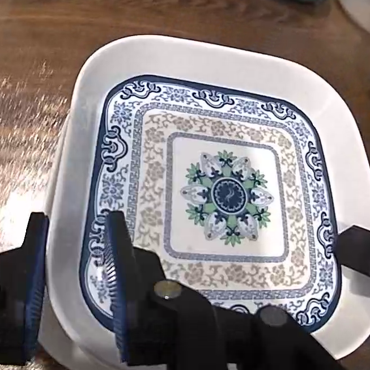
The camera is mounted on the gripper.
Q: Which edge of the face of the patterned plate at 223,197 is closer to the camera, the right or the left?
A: Left.
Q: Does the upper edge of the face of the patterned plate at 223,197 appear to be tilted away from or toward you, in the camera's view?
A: Away.
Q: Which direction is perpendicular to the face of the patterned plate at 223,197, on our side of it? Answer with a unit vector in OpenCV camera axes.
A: x=0.29, y=-0.39, z=-0.88
